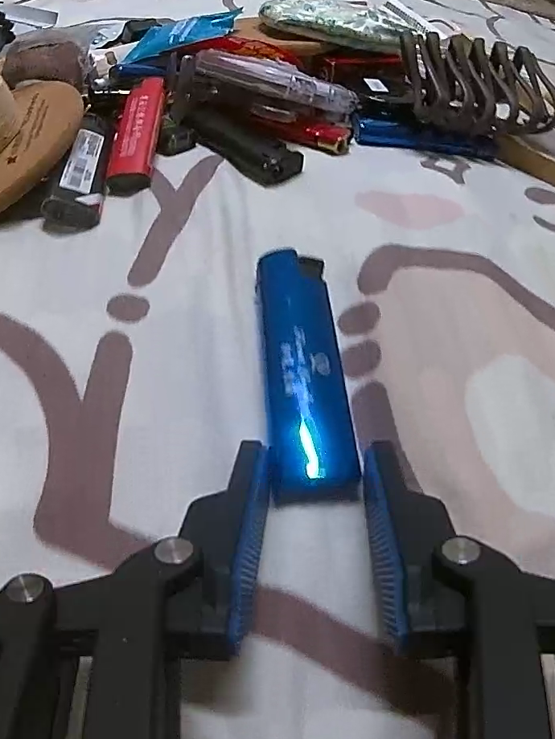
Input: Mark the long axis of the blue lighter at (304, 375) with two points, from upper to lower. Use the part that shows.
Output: (287, 249) and (322, 501)
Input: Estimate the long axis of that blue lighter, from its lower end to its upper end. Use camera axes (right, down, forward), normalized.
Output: [-0.08, -0.81, 0.58]
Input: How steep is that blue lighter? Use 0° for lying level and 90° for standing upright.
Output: 2°
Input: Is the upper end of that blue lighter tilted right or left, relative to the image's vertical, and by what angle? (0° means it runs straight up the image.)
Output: Left by 8°
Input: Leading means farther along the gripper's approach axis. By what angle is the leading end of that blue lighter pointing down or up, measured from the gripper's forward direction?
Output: Up by 35°
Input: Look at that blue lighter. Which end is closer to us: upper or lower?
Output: The lower end
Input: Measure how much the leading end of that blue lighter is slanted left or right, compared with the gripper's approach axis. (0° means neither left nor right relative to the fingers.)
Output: Left by 8°
